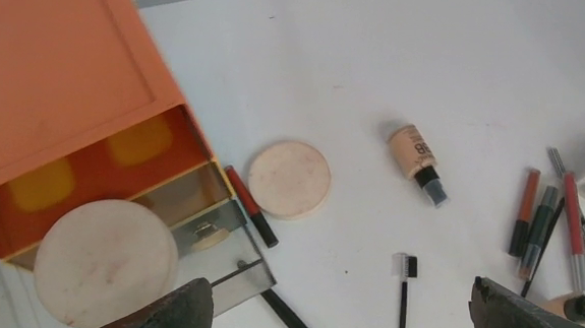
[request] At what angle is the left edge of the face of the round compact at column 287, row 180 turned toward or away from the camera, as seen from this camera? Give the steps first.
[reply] Normal (right, down, forward): (-0.07, -0.46, -0.88)
Result: Away from the camera by 5 deg.
